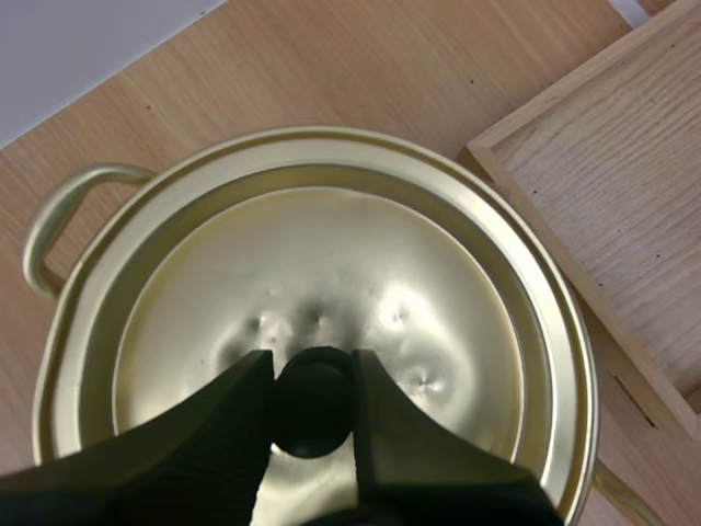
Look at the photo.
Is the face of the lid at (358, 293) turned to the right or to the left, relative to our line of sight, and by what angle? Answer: to the left by 1 degree
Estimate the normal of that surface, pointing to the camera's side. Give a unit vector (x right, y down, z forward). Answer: x=-0.04, y=-0.02, z=-1.00
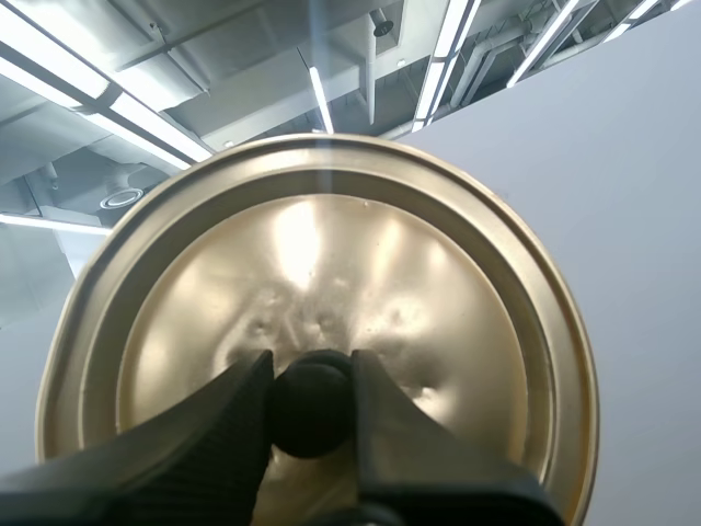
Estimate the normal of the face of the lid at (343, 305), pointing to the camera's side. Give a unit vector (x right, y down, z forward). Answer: x=-0.04, y=-0.19, z=-0.98
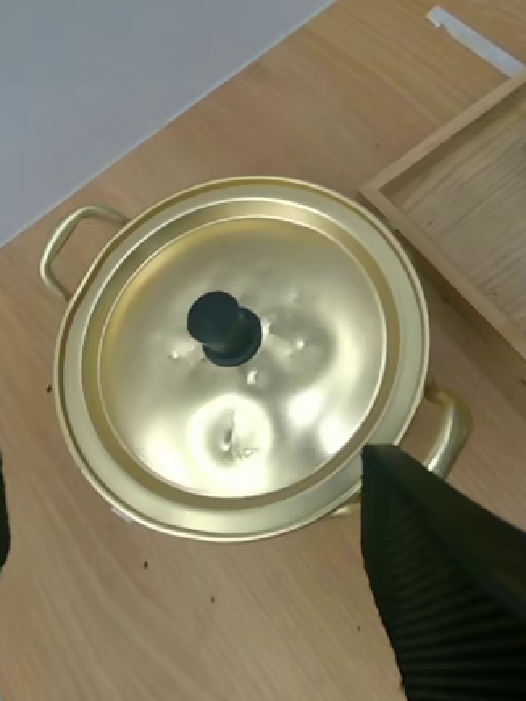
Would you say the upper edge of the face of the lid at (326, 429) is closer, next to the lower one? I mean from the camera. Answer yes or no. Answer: no
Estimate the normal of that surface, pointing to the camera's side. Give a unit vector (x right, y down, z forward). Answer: x=-0.24, y=-0.33, z=-0.91
